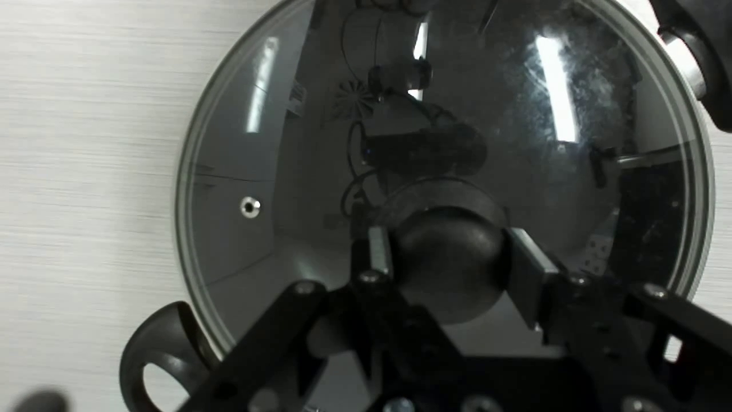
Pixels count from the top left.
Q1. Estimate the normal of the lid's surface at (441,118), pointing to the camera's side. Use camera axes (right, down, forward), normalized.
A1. x=-0.06, y=0.19, z=-0.98

